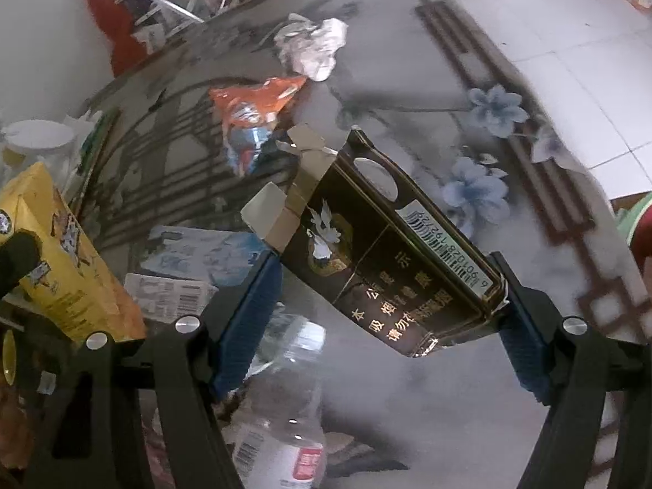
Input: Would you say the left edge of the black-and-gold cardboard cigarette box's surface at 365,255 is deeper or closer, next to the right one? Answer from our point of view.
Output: deeper
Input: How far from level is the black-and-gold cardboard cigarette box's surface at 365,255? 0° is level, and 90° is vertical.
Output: 50°
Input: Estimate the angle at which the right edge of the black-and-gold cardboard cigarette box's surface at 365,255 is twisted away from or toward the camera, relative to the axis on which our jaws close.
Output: toward by 26°
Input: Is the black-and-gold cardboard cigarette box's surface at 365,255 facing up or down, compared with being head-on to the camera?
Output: down
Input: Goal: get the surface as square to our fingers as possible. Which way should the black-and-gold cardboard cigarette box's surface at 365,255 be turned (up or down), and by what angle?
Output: turn it up by 5°
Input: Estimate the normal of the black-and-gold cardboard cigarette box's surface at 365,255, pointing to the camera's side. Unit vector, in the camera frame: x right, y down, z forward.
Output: [-0.56, 0.47, -0.68]
